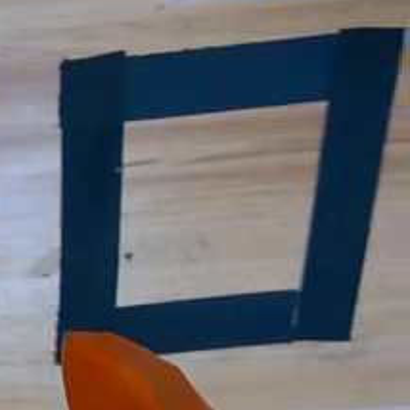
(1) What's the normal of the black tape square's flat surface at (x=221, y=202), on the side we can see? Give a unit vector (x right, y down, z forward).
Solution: [0.42, 0.22, -0.88]
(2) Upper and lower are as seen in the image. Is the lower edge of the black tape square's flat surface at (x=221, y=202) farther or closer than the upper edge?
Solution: farther
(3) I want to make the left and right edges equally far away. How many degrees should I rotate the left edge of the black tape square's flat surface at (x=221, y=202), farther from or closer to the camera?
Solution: turn it 26° farther from the camera
